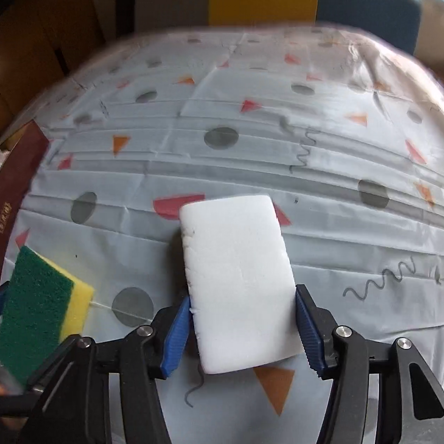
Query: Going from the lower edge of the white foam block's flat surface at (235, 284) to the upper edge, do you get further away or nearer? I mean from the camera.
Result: further away
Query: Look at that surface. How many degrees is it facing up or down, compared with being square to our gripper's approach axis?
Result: 38 deg up
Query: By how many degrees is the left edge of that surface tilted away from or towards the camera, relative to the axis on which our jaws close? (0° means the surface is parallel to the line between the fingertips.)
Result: 3 deg towards
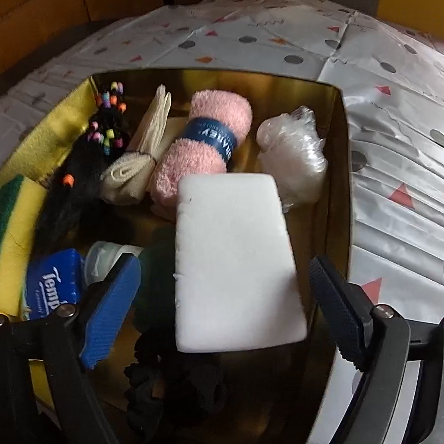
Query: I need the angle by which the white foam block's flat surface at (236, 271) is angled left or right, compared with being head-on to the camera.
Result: 6 deg right
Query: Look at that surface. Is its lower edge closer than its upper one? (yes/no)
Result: yes
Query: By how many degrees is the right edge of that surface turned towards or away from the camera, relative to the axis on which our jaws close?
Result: 3 deg away
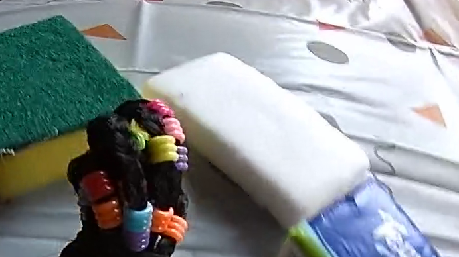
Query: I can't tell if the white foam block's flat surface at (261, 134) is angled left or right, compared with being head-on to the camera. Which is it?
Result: right
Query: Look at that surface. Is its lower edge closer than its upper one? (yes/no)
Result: yes
